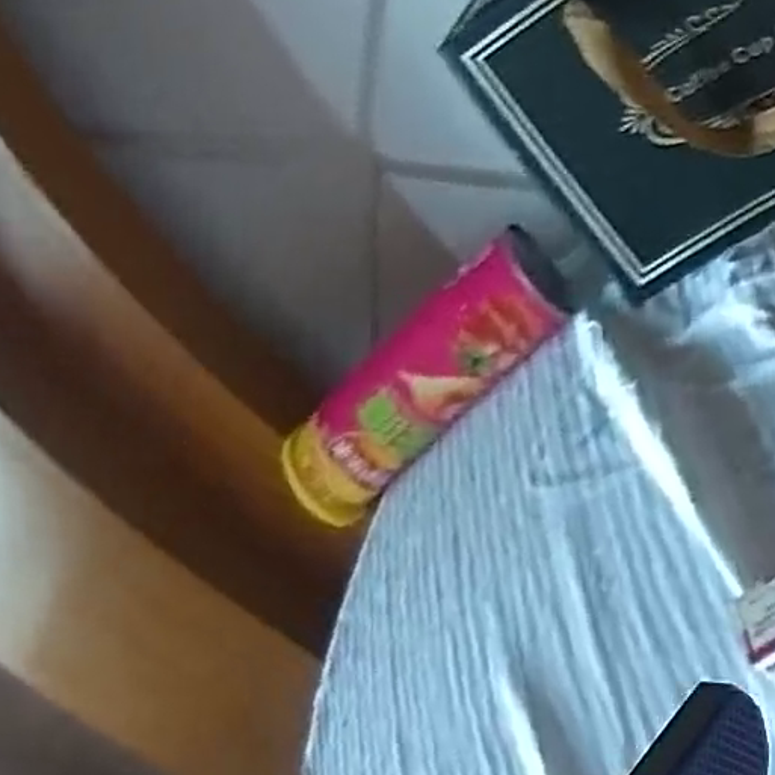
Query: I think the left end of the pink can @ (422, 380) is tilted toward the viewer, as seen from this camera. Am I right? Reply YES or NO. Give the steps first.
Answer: Ends: left (301, 504); right (552, 264)
Axis, right to left (right, down, forward): (-0.68, 0.59, 0.45)
Result: NO
